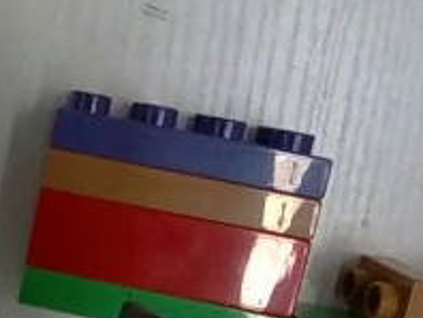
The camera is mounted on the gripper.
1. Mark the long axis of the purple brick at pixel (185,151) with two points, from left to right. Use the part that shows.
(53,123) and (328,181)
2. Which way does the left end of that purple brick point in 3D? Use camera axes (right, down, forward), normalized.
[-0.95, -0.22, -0.21]
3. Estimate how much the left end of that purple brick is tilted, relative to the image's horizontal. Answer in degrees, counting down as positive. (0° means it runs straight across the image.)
-12
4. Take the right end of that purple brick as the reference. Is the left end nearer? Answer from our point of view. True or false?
true
